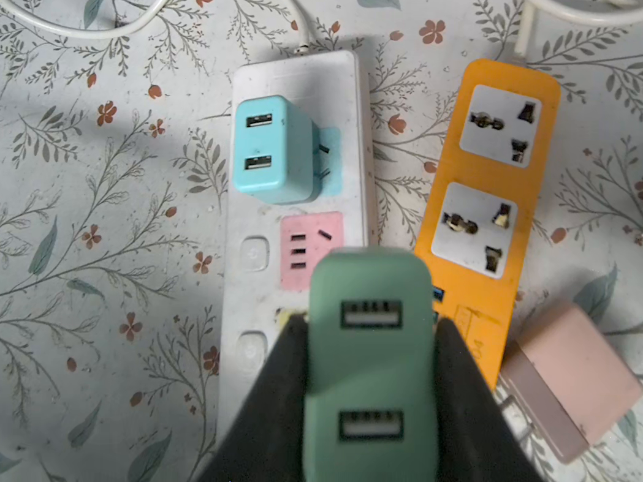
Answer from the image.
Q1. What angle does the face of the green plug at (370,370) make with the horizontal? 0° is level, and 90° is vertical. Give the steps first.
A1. Normal (right, down, forward): [-0.12, 0.03, -0.99]
Up: [-0.32, -0.02, -0.95]
Result: 12 degrees

